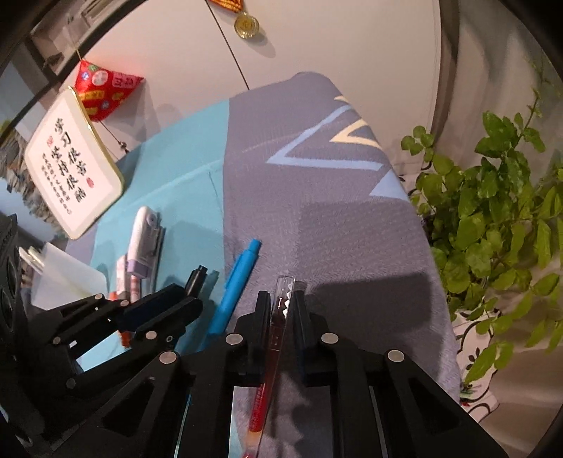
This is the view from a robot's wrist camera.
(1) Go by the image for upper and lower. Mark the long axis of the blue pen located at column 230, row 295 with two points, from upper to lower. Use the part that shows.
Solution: column 256, row 239 and column 206, row 351
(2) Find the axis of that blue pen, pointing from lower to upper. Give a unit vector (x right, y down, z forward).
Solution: [0.38, -0.86, 0.34]
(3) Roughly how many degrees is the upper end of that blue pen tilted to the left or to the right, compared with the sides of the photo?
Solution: To the right by 24 degrees.
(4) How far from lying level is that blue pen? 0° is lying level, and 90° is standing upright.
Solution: 1 degree.
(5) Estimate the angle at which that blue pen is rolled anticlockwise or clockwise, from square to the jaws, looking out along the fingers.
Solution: Clockwise by 26 degrees.
